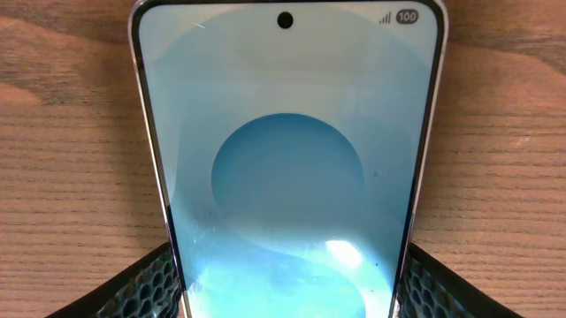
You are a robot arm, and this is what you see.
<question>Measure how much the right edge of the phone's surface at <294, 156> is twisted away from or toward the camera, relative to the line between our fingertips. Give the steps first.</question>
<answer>Normal (right, down, forward): [-0.03, 0.38, -0.93]
Line between the fingertips: [1.00, 0.01, -0.01]
Result: 1 degree toward the camera</answer>
